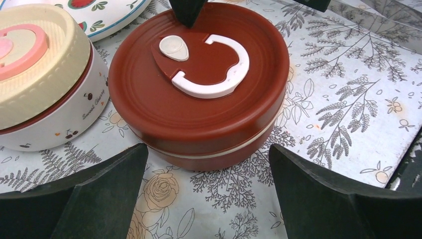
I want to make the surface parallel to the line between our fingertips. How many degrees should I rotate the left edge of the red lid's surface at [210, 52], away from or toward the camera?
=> turn it toward the camera by 6 degrees
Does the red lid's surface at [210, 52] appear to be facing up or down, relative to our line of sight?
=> up
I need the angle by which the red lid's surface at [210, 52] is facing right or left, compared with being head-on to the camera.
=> left by 8 degrees
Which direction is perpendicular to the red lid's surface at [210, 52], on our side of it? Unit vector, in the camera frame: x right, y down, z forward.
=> x=-0.10, y=-0.46, z=-0.88
